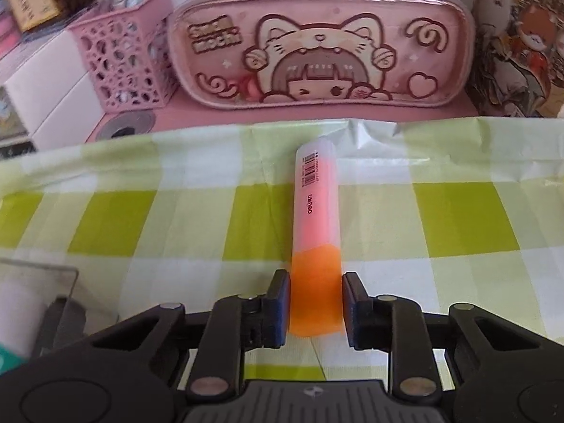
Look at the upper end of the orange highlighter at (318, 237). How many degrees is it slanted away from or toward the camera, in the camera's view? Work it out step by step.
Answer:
Ends: upper (317, 138); lower (318, 336)
Axis, lower to upper (right, down, forward): [0.07, -0.66, 0.75]
Result: Away from the camera by 49 deg
